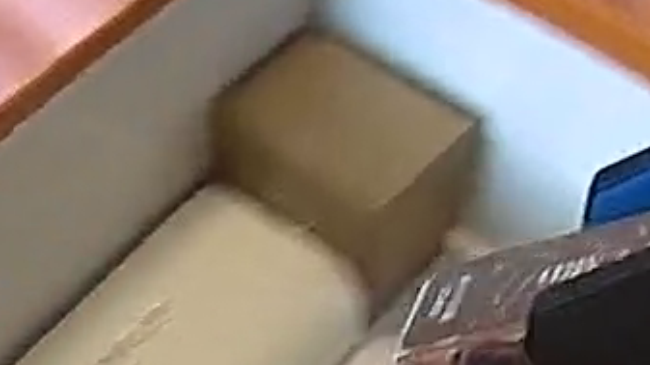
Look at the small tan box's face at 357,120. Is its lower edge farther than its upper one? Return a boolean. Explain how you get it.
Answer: Normal (right, down, forward): (0.04, -0.55, -0.83)
Result: false
